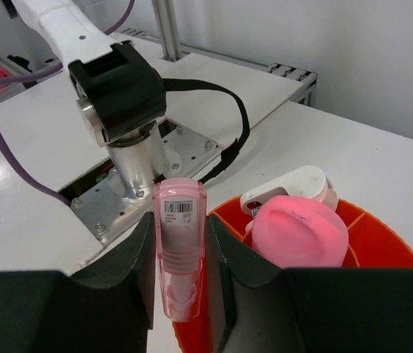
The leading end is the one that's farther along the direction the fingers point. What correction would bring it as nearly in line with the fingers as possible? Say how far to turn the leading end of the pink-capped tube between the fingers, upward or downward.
Turn it downward by 63°.
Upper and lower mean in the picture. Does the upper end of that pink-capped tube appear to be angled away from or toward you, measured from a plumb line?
Away from me.
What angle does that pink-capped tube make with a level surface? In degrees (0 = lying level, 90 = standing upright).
64°.
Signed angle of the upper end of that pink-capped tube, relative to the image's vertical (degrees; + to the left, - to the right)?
0
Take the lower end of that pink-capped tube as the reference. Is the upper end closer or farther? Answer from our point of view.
Closer.
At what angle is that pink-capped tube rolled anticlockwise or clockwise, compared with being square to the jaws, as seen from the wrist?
0°.
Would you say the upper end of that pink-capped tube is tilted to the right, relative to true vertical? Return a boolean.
True
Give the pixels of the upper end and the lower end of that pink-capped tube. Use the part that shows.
(180, 178) and (180, 321)
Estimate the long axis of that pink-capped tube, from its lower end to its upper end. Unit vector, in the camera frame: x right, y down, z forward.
[0.03, -0.93, -0.37]
